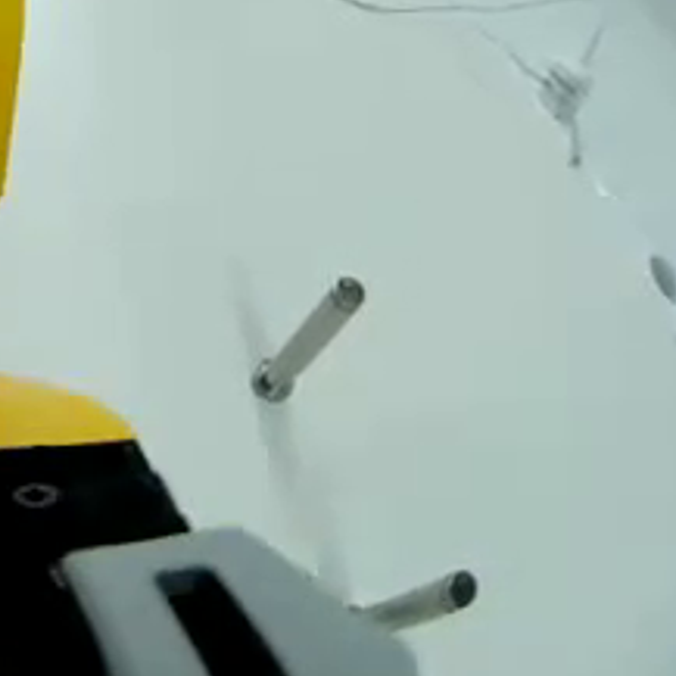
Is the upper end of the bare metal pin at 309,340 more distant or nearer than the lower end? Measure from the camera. Nearer
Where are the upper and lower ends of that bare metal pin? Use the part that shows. 356,281 and 258,395
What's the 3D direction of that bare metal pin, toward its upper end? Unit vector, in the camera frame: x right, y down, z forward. x=0.47, y=-0.52, z=-0.71
